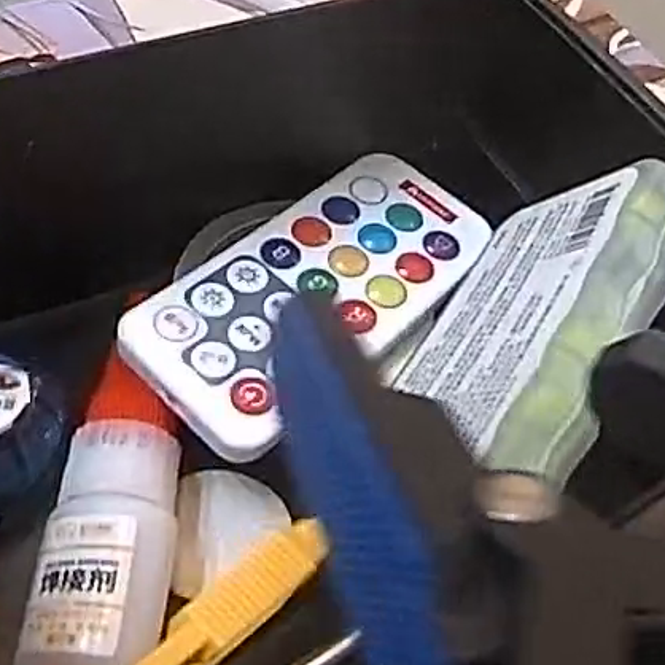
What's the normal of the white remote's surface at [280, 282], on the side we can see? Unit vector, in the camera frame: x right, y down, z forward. [0.19, -0.59, -0.79]
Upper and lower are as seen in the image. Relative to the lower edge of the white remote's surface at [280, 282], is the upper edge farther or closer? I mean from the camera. farther
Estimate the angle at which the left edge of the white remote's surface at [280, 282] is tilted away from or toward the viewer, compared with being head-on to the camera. toward by 11°
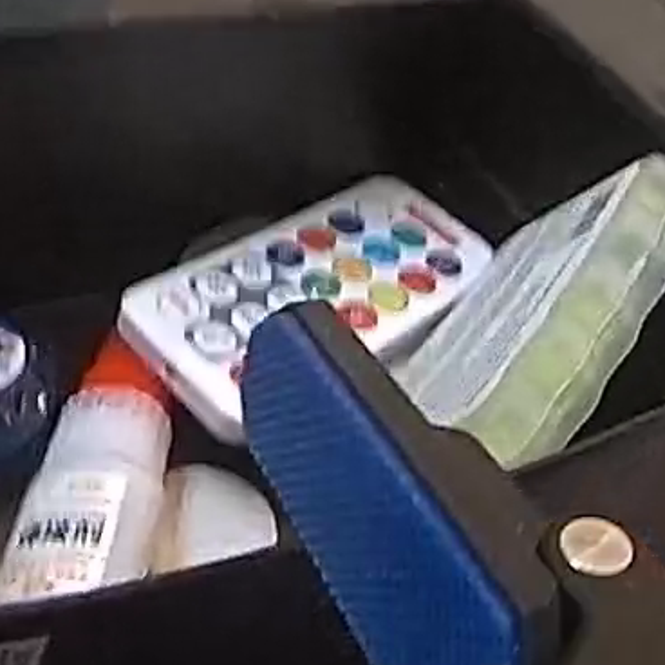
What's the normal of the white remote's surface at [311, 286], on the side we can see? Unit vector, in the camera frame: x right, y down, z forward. [0.28, -0.70, -0.66]
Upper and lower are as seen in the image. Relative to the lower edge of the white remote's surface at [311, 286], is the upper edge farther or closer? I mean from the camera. farther
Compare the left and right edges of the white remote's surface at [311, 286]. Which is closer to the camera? left
